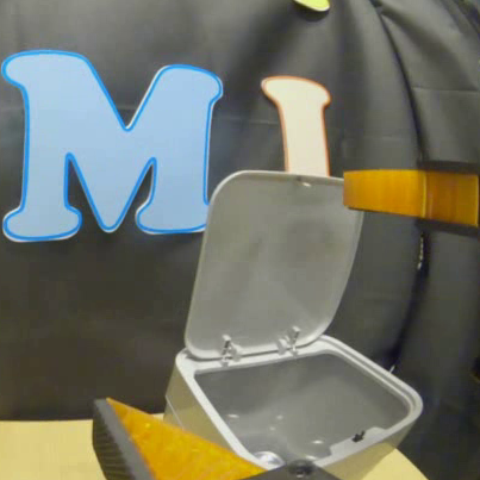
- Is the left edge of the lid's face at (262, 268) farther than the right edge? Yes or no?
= No.
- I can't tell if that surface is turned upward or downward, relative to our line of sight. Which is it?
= Down.
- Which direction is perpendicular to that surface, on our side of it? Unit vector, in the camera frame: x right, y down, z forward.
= [0.56, 0.21, -0.80]
